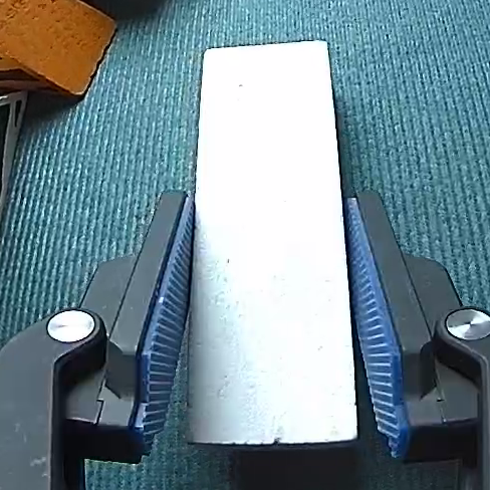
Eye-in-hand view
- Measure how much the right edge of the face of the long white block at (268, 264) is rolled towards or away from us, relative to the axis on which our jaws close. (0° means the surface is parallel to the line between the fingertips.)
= Towards by 7°
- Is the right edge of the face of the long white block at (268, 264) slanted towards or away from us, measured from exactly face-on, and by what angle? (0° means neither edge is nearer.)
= Towards by 8°
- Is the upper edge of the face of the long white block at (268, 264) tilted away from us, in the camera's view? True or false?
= True
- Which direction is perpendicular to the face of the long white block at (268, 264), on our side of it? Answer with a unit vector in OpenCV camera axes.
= x=-0.15, y=-0.39, z=-0.91
